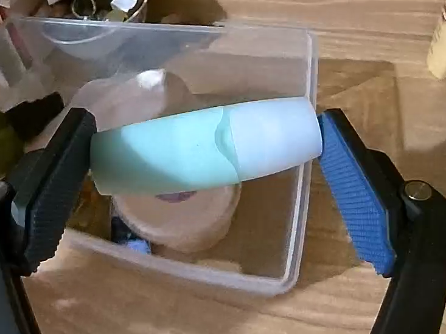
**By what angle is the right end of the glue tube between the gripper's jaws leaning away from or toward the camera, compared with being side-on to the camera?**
2 deg away

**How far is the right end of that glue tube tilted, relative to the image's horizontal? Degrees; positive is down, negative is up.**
-11

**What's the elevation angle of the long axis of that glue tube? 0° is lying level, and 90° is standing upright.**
4 deg

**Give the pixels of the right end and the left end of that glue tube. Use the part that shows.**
318,124 and 91,169

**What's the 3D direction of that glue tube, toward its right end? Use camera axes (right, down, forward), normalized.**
x=0.98, y=-0.21, z=0.07

